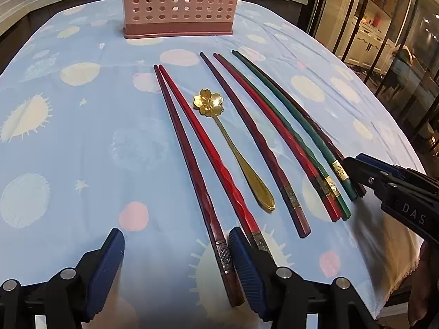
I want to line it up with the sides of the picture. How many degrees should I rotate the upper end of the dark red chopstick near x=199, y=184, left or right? Turn it right by 19°.
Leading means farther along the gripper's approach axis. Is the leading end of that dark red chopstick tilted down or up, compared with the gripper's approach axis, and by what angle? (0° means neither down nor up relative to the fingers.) Up by 43°.
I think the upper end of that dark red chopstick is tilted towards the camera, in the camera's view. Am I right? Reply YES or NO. NO
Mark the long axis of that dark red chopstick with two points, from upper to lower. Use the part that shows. x=154, y=65 and x=238, y=305
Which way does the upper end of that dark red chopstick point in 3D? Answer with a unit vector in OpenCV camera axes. (-0.35, -0.80, 0.49)
